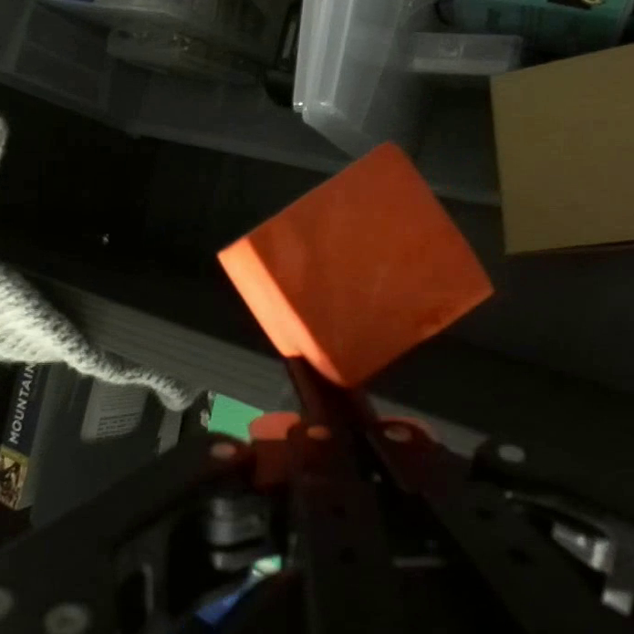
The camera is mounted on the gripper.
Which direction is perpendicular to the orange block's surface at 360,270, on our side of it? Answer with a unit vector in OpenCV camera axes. x=0.19, y=-0.07, z=-0.98
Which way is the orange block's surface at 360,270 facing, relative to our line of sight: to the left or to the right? to the right
